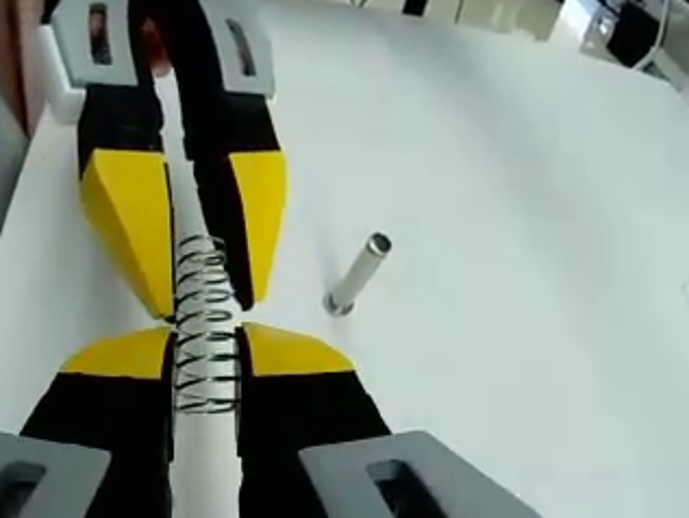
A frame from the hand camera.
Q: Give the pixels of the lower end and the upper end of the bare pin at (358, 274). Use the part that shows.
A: (329, 313) and (386, 234)
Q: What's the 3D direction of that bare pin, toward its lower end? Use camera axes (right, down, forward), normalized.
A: x=-0.34, y=0.54, z=0.77
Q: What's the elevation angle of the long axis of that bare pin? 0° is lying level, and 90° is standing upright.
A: 88°.
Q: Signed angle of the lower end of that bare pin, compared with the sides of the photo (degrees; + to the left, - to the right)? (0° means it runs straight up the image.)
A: 36
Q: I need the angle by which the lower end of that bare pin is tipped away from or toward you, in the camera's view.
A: 52° away from me.
